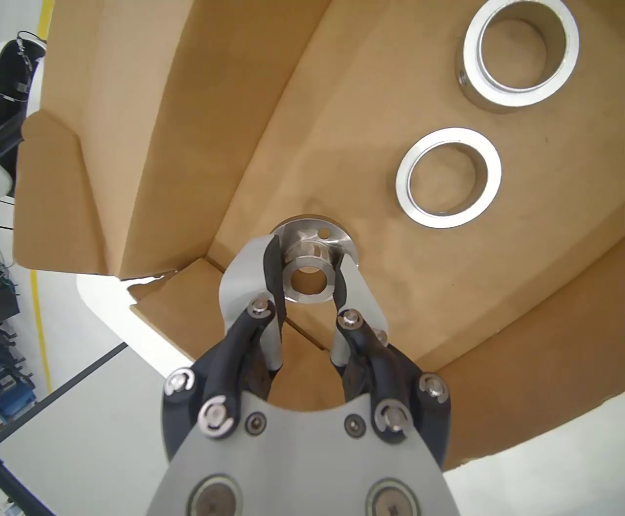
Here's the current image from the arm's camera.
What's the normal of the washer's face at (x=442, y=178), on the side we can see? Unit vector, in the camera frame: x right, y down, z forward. [-0.26, 0.35, -0.90]
